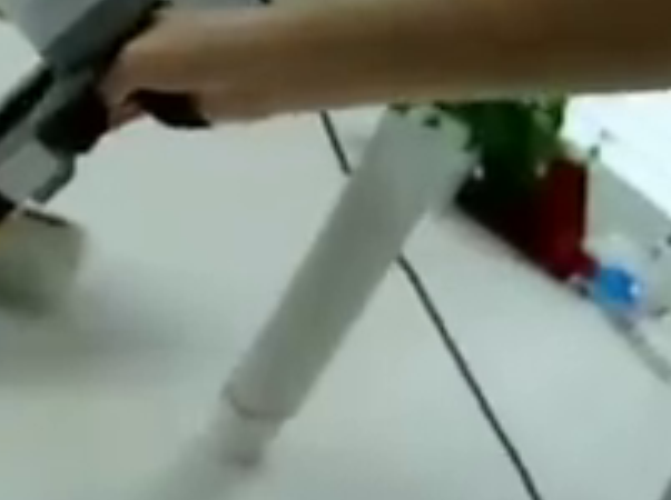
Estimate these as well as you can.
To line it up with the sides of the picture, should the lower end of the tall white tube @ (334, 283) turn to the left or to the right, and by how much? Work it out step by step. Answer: Ends: lower (225, 453); upper (434, 109)
Result: turn it 31 degrees to the right
